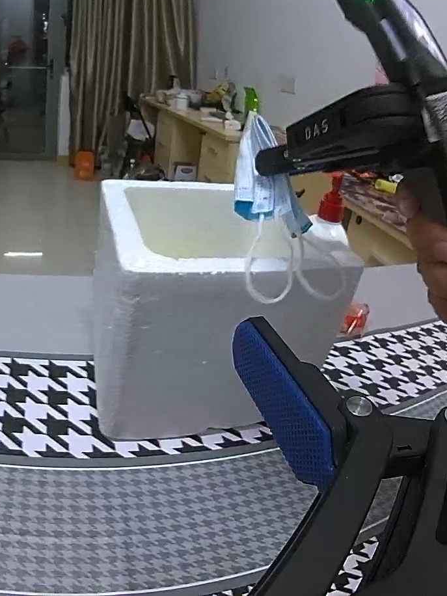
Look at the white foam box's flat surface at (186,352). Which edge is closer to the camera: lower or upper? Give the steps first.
Normal (right, down, forward): (0.33, 0.57, -0.75)
Result: The upper edge
